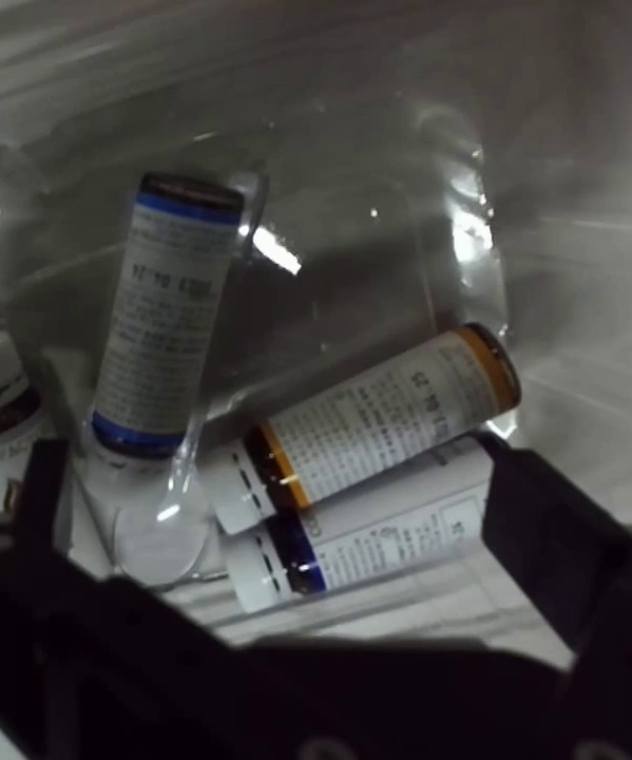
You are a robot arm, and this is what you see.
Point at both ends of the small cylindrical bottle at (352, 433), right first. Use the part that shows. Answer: (507, 356) and (210, 503)
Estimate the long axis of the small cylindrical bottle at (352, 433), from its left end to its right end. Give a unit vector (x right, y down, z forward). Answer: x=0.88, y=-0.46, z=0.06
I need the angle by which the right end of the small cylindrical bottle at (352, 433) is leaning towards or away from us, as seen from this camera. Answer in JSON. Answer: {"direction": "away", "degrees": 4}
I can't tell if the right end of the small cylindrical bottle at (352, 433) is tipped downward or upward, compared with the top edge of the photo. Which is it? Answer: up
